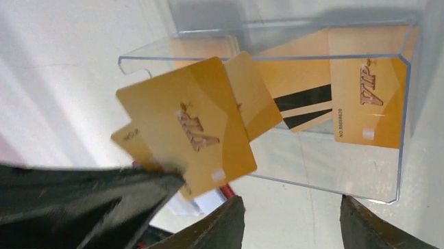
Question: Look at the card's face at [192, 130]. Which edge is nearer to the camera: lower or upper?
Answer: upper

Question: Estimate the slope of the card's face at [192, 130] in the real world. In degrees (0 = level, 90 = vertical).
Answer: 50 degrees

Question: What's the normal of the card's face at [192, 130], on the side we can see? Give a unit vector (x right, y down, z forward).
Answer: [0.24, 0.45, -0.86]

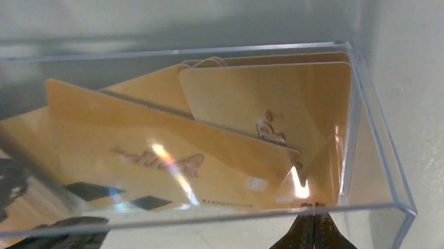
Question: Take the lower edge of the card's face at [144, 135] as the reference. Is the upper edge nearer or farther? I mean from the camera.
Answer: nearer

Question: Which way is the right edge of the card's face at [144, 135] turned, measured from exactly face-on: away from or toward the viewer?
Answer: toward

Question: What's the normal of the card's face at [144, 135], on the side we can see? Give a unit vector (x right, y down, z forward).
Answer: [-0.18, 0.51, -0.84]

